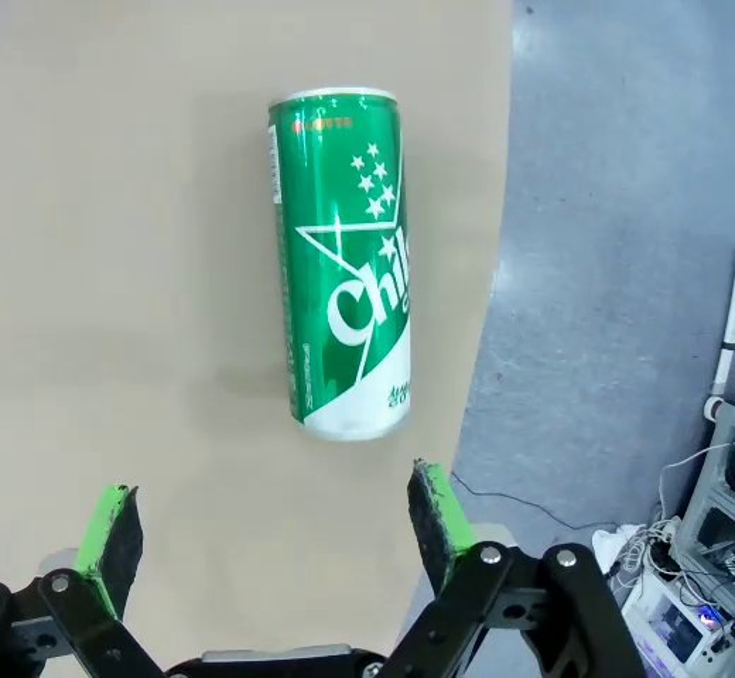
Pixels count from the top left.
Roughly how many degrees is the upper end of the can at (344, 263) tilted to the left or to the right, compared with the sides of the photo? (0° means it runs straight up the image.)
Left by 4 degrees

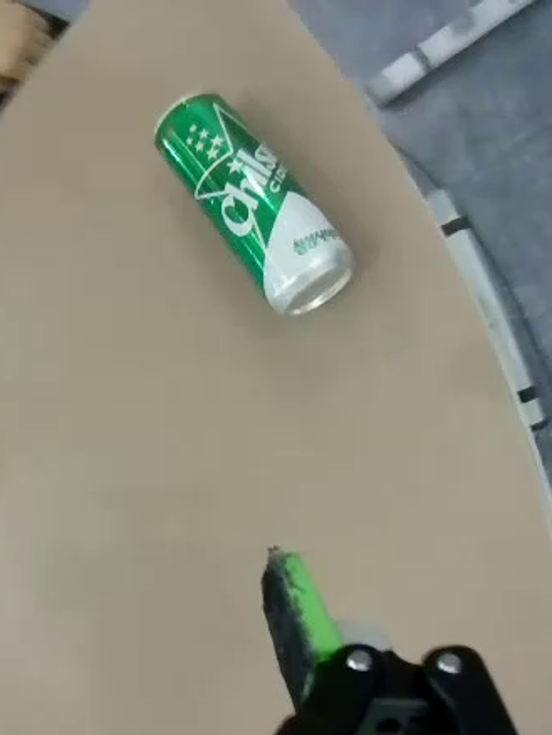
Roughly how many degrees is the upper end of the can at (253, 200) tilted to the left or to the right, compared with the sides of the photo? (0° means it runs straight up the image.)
Left by 37 degrees

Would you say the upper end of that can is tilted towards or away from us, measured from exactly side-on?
Away

